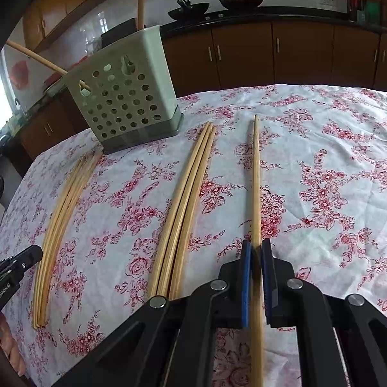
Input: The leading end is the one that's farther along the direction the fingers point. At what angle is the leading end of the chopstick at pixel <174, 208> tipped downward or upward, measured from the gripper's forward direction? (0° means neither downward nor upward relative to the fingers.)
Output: Up by 38°
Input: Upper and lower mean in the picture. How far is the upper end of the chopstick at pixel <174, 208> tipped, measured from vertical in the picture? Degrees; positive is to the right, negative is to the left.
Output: 18
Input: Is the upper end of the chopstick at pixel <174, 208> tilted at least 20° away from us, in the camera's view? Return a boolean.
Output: True
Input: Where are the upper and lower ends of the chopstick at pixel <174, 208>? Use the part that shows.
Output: <208, 122> and <150, 297>
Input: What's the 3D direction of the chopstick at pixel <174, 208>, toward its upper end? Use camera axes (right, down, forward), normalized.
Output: x=0.25, y=-0.79, z=0.56
